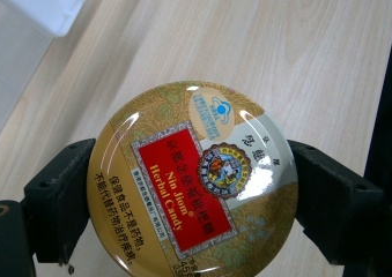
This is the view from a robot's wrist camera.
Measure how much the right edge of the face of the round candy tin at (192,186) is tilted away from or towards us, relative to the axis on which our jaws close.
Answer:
0°
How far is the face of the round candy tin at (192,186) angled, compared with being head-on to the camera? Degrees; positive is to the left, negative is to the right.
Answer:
-6
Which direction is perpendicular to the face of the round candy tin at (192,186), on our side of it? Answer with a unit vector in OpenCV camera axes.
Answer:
x=0.12, y=-0.10, z=-0.99
